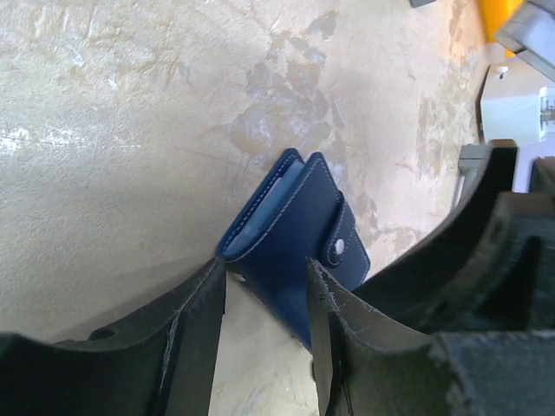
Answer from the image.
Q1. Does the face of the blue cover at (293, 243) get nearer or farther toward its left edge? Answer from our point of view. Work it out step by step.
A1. Normal (right, down, forward): [0.71, 0.12, -0.70]
Result: Nearer

